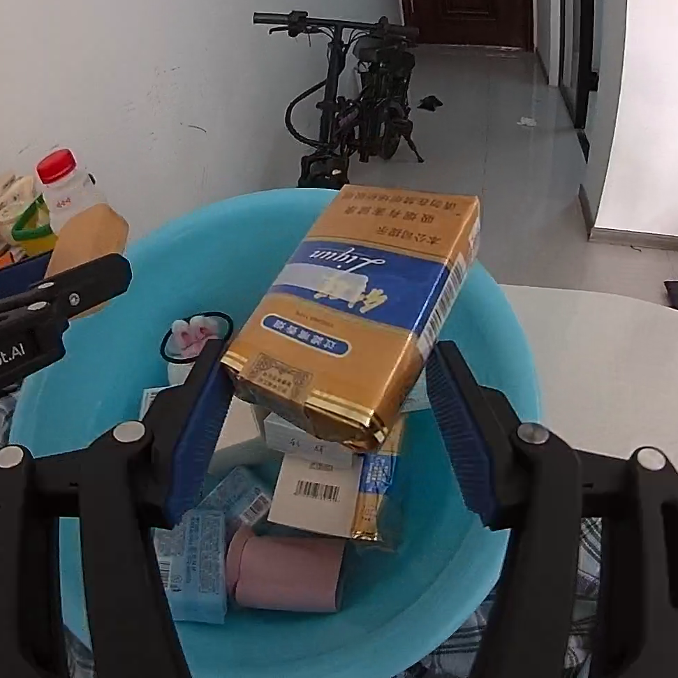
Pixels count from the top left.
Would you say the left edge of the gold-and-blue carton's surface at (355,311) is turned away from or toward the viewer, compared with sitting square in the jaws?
away

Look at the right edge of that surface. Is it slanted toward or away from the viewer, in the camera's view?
toward

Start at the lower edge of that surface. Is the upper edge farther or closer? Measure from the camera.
farther

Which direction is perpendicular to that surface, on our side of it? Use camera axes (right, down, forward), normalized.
(-0.23, -0.54, -0.81)

